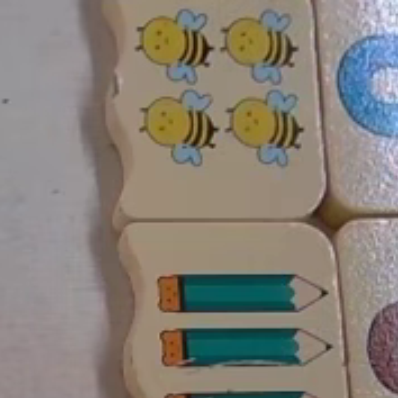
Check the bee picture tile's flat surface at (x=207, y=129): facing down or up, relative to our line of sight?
up

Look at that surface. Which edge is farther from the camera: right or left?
right

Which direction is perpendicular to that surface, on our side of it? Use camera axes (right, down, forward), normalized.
(0.28, -0.47, -0.84)

